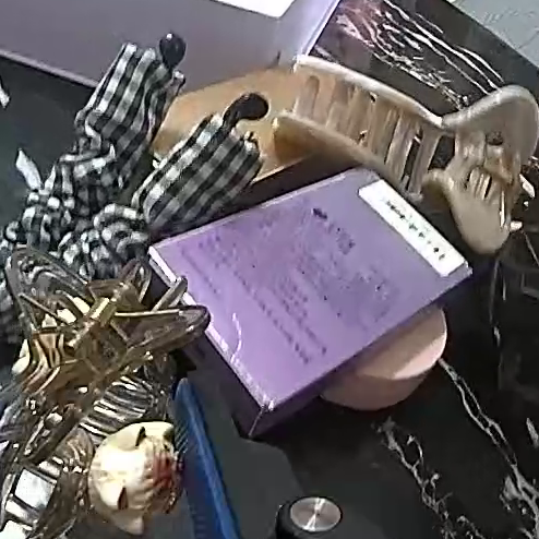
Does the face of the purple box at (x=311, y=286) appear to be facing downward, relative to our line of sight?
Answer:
No
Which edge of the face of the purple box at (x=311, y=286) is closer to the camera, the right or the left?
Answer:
The left edge
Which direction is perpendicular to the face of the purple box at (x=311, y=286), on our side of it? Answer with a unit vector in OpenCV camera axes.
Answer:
[0.35, -0.62, -0.70]
